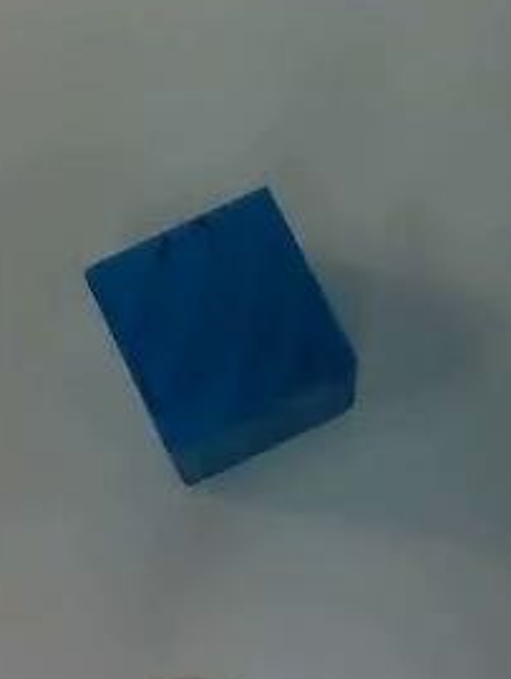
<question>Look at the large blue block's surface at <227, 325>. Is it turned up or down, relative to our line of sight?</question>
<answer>up</answer>
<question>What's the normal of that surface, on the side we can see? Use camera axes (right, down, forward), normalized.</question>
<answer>(-0.03, -0.29, -0.96)</answer>
